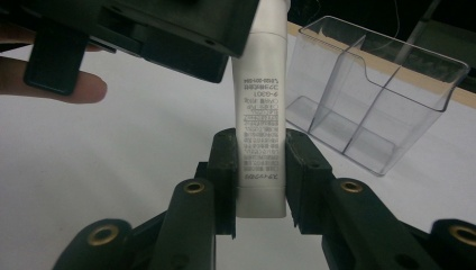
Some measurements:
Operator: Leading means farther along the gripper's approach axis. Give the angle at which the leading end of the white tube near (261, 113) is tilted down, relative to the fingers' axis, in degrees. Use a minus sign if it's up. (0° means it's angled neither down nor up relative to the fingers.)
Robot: -72
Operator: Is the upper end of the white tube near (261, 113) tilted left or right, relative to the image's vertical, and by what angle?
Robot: Right by 2°
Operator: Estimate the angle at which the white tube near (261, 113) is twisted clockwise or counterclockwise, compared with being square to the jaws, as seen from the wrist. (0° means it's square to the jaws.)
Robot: Clockwise by 2°
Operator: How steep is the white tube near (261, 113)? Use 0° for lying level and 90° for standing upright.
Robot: 44°
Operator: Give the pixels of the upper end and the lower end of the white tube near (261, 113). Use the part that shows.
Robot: (266, 0) and (257, 218)
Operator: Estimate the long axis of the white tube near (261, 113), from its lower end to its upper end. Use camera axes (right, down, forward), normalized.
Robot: [0.04, -1.00, -0.01]
